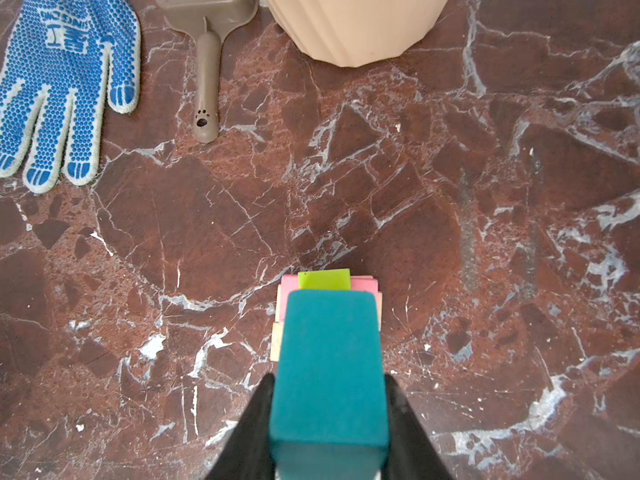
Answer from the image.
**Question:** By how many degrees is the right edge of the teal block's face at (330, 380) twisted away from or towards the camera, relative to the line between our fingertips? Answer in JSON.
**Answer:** {"direction": "away", "degrees": 1}

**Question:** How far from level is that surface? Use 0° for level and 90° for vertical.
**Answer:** 40°

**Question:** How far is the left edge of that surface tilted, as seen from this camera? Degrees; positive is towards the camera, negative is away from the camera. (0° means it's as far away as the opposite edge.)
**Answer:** 2

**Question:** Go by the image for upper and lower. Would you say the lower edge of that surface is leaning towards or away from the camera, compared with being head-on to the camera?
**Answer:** towards

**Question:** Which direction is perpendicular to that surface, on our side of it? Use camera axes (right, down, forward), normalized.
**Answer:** x=0.01, y=-0.70, z=-0.72

